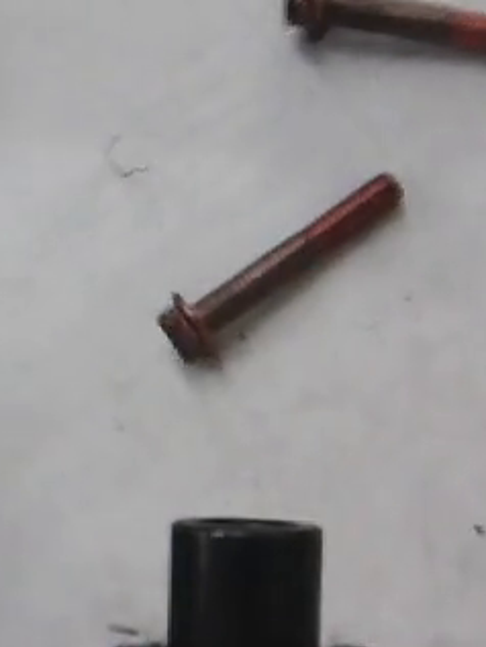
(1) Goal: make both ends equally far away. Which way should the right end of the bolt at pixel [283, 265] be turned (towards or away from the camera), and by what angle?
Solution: turn it towards the camera by 6 degrees
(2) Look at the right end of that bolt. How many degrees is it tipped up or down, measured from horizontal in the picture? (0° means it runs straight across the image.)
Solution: up by 35 degrees
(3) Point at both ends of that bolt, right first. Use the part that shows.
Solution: [399, 184] and [171, 342]
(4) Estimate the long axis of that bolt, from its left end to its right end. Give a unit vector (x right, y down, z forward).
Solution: (0.82, -0.56, 0.04)
